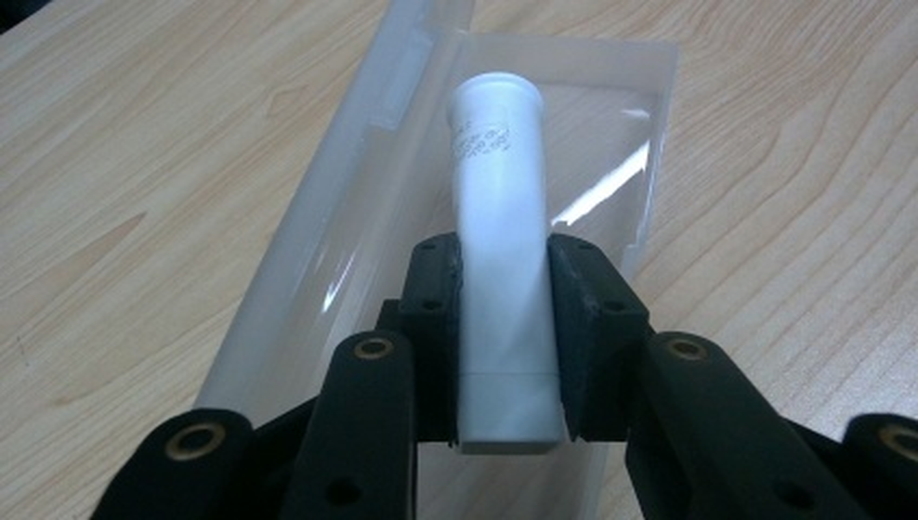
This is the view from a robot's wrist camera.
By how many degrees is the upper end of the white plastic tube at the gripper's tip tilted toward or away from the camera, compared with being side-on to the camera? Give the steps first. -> Ends: upper (510, 73); lower (505, 453)
Axis, lower to upper (right, down, forward): (0.05, -0.94, 0.35)
Result: Away by 23°
